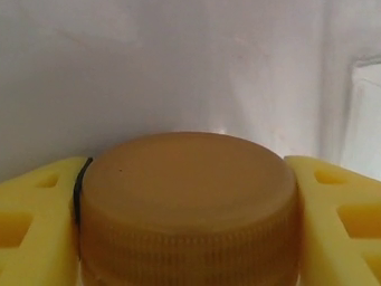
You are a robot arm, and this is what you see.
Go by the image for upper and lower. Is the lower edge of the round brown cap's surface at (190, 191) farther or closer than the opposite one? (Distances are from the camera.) Closer.
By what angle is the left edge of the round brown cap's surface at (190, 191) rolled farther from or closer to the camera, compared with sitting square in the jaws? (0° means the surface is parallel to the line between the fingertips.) Closer to the camera by 2 degrees.
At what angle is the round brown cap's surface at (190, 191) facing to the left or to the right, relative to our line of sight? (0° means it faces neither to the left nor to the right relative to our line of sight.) To the right by 2 degrees.
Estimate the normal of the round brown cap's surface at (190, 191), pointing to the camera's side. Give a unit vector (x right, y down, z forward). (0.02, -0.88, -0.47)
